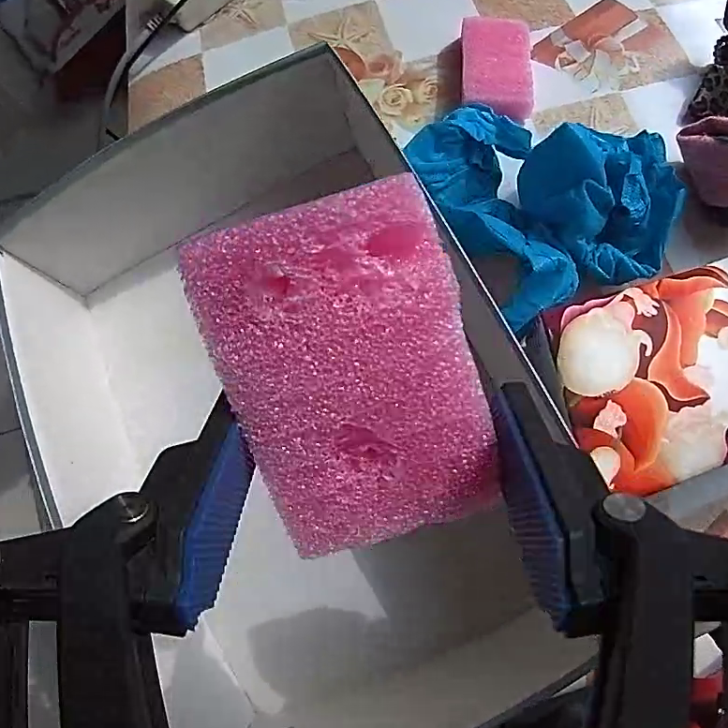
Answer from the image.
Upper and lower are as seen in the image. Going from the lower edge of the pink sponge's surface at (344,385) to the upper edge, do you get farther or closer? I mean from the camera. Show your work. Normal (right, down, forward): (0.07, 0.27, -0.96)
Result: Closer.
